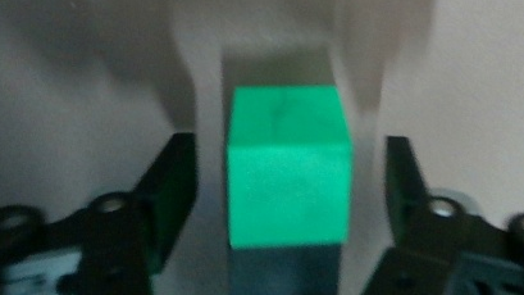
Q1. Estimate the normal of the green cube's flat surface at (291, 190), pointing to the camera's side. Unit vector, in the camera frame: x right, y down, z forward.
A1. [-0.02, 0.42, -0.91]

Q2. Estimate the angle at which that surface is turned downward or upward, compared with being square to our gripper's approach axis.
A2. Down by 2 degrees.

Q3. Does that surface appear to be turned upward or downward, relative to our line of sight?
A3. Down.

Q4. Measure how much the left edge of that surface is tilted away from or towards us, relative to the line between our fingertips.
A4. Towards by 5 degrees.

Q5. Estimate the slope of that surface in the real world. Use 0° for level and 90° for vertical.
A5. 10 degrees.

